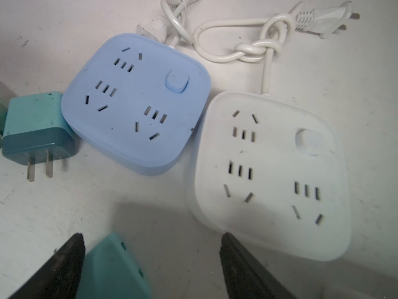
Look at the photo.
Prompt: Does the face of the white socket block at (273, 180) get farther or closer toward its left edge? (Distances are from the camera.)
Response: closer

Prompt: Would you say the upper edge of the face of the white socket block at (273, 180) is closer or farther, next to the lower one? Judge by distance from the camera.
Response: farther

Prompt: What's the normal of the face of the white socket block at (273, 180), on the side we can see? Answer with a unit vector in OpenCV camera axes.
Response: (0.27, -0.33, -0.91)

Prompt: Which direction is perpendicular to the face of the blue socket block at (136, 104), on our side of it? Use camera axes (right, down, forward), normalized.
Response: (0.27, -0.33, -0.91)

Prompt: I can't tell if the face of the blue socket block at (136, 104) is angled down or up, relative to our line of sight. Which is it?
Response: up

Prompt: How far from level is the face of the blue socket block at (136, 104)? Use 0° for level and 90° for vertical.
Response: 0°

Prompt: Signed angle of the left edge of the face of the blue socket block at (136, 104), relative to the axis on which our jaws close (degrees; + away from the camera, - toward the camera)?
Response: -1

